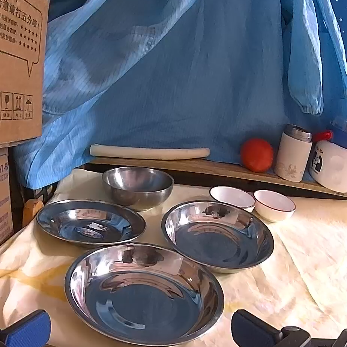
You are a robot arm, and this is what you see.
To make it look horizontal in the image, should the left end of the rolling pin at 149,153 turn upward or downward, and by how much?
turn it down by 2°
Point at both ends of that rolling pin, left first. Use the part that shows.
90,153 and 209,156
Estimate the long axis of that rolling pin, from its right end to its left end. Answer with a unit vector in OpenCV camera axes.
x=-0.98, y=-0.03, z=-0.19
